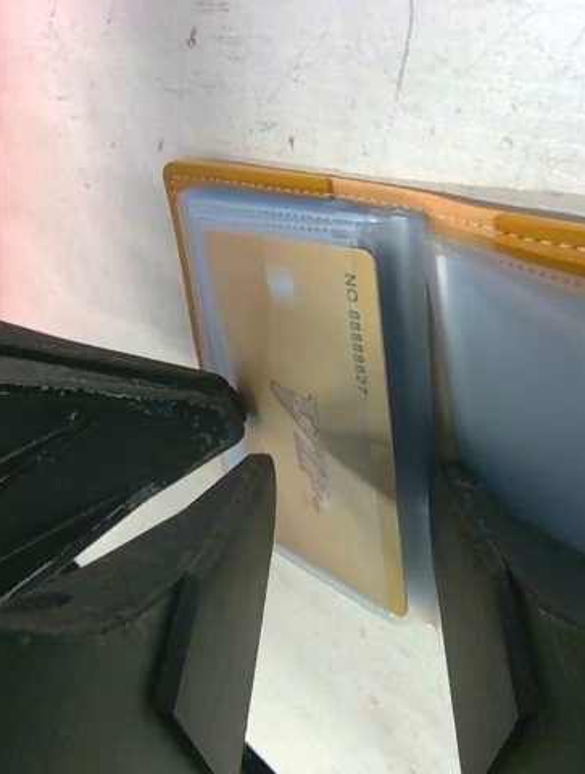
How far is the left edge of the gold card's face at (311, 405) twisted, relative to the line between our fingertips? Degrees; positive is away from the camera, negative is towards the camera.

44

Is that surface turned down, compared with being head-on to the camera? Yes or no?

yes

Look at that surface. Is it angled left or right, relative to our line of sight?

left

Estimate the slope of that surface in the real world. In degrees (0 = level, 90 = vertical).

0°

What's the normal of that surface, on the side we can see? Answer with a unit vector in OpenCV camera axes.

[-0.75, 0.37, -0.55]

